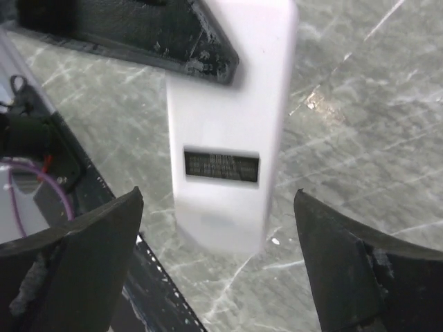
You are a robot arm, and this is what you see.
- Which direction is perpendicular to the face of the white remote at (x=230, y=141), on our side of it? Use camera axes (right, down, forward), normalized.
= [-0.23, 0.46, -0.86]
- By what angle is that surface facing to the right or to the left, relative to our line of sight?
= 13° to the left.
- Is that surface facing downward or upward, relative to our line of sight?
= Downward.
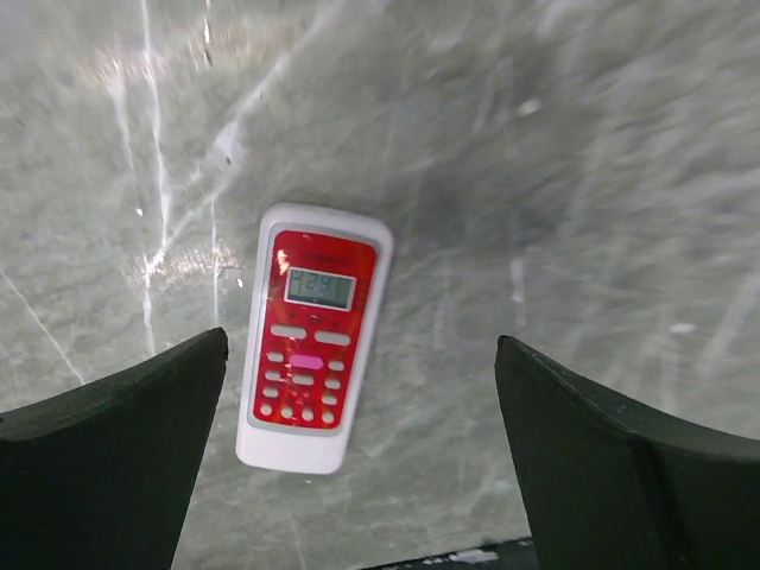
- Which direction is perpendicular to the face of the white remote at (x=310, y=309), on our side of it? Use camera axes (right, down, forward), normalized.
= [0.08, 0.40, -0.91]
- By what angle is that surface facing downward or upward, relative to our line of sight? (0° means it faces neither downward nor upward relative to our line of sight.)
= 27° downward.
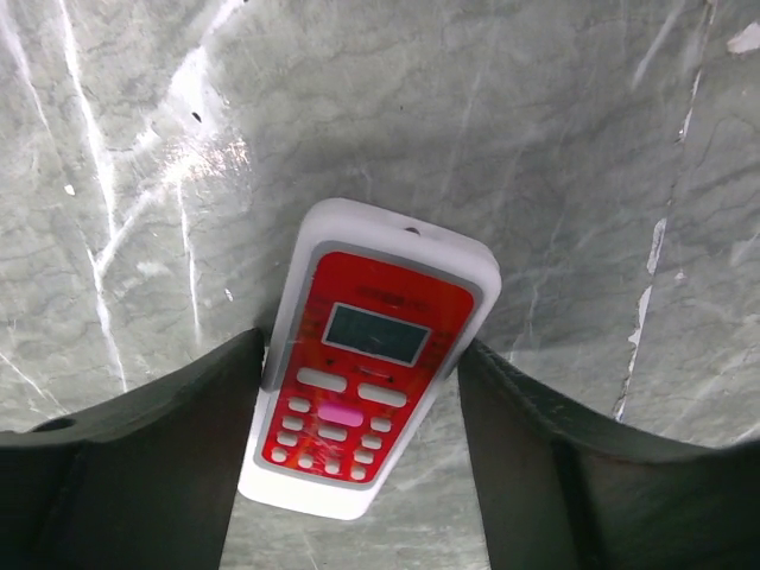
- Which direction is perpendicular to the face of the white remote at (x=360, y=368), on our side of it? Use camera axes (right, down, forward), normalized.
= [-0.03, 0.59, -0.81]
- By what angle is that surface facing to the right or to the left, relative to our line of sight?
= 5° to the left.
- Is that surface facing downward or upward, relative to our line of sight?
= Downward.
